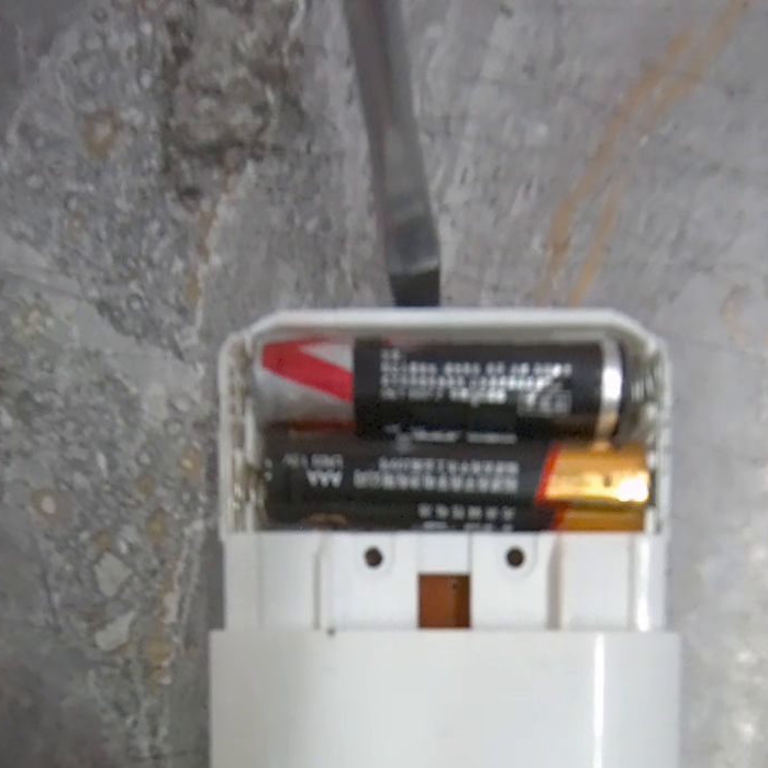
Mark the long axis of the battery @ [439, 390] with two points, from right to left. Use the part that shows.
[625, 396] and [253, 384]
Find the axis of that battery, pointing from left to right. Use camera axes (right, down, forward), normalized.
[1.00, 0.01, -0.05]
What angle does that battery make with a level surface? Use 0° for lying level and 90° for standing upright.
4°.
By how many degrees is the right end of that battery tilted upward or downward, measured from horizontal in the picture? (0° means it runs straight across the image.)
2° down.
